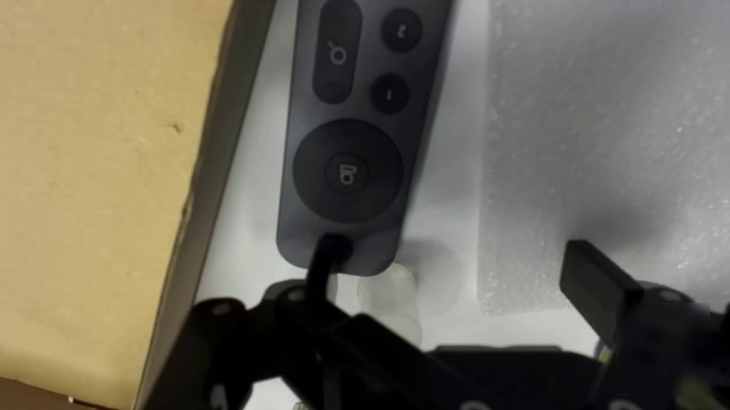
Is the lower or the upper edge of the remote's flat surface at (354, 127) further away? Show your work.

Normal (right, down, forward): (0.02, 0.39, -0.92)
Result: lower

